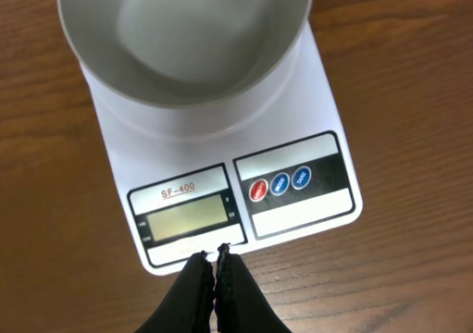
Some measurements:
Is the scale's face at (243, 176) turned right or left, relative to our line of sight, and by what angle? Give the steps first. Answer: Normal (right, down, forward): x=0.03, y=0.06, z=-1.00
Result: Right by 3°.
